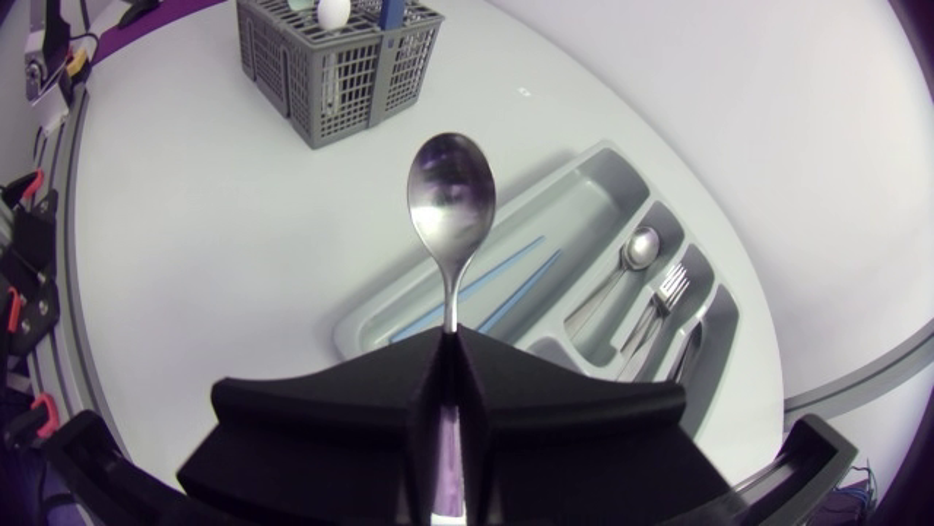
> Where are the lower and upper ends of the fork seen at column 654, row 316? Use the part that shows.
column 619, row 364 and column 685, row 266
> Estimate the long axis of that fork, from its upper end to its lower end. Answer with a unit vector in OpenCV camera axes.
[-0.75, 0.49, -0.44]
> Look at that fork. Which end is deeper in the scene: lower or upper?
upper
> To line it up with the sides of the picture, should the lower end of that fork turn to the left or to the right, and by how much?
turn it right by 34 degrees
